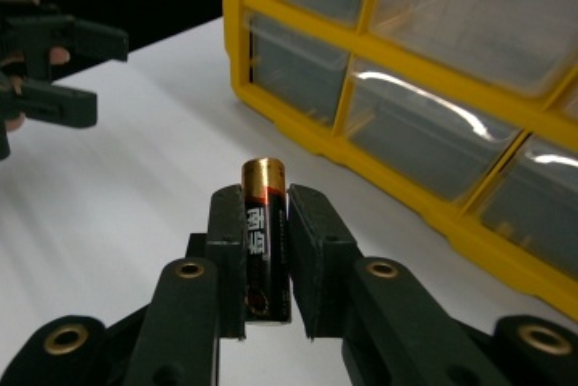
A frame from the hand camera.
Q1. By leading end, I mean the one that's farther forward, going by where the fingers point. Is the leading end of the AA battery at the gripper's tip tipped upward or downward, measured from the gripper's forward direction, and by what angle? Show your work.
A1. Ends: upper (262, 158); lower (269, 322)
Axis, lower to upper (right, down, forward): [-0.07, -0.90, 0.43]
Fingers: [-0.15, -0.31, 0.94]
Result: 46 degrees up.

